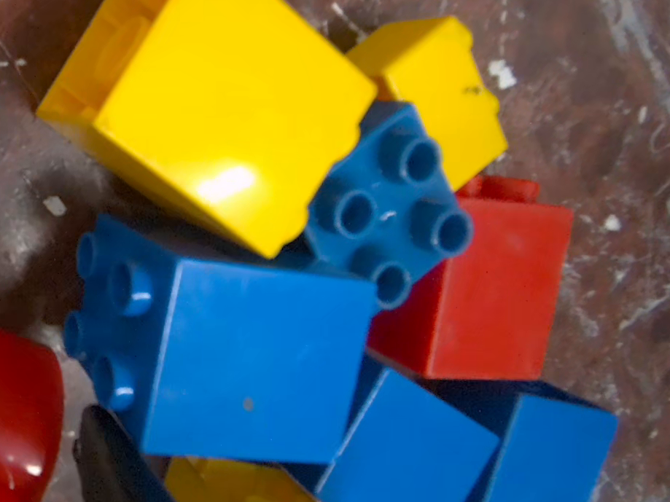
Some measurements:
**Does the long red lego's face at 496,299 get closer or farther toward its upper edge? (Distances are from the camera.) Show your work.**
Normal (right, down, forward): x=0.70, y=0.23, z=-0.68
Result: closer

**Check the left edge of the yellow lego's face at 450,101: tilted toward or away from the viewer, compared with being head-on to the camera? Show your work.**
Normal (right, down, forward): x=0.72, y=0.23, z=-0.66
Result: toward the viewer

